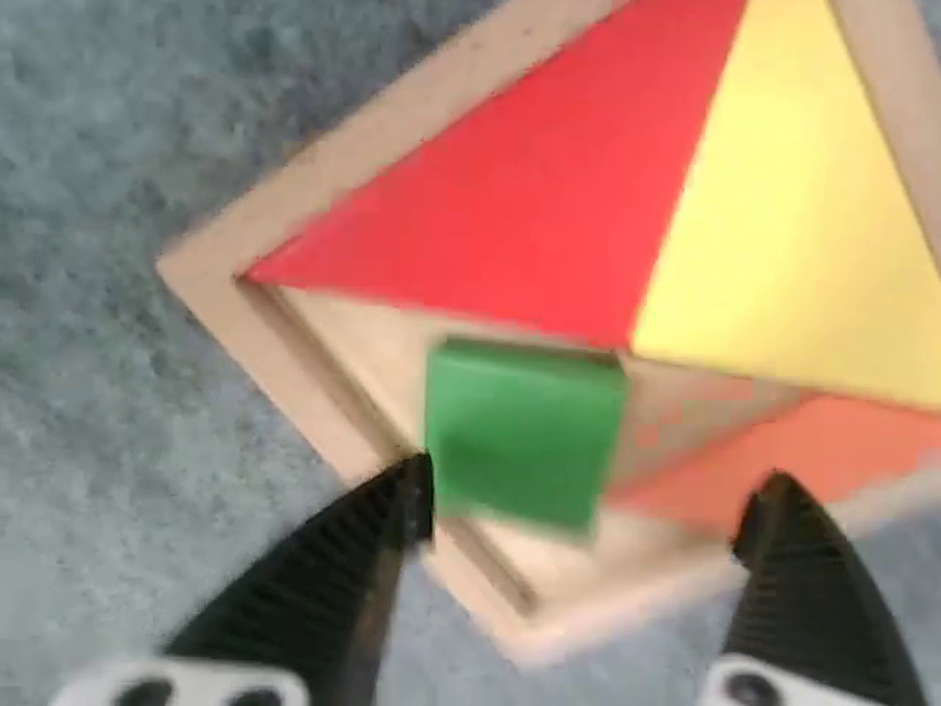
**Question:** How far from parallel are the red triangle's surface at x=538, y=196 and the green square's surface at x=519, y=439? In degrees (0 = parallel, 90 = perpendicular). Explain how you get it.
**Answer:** Normal (right, down, forward): (-0.02, 0.42, -0.91)
Other normal: (-0.09, 0.46, -0.88)
Result: 5 degrees

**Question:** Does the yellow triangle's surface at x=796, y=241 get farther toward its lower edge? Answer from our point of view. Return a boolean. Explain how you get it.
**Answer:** Normal (right, down, forward): (-0.01, 0.46, -0.89)
Result: true

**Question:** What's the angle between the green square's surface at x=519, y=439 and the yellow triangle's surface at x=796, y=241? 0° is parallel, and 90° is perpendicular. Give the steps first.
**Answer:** Normal (right, down, forward): (-0.09, 0.46, -0.88)
Other normal: (-0.01, 0.46, -0.89)
Result: 4 degrees

